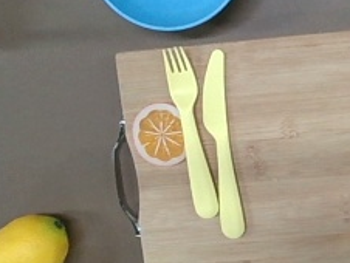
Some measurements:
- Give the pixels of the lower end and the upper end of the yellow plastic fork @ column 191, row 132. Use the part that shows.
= column 207, row 218 and column 175, row 47
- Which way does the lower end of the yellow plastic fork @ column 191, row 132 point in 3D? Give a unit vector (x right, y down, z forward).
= [0.19, 0.97, 0.12]
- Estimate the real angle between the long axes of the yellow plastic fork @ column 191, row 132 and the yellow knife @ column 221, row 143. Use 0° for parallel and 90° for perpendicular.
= 2 degrees.
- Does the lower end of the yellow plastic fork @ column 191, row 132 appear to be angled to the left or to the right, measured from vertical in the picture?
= To the right.
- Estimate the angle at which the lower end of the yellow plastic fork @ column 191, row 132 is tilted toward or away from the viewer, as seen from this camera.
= 7 degrees away from the viewer.
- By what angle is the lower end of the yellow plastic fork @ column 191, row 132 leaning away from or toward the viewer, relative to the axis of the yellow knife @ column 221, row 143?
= 0 degrees.
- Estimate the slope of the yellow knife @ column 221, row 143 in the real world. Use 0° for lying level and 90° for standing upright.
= 1 degree.
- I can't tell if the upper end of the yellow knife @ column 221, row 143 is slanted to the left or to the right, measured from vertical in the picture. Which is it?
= To the left.
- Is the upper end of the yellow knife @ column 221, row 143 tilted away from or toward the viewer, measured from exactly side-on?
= Toward the viewer.
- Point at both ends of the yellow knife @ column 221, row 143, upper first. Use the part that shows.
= column 207, row 51 and column 236, row 238
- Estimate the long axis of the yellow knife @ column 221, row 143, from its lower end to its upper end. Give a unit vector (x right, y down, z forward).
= [-0.16, -0.98, -0.13]
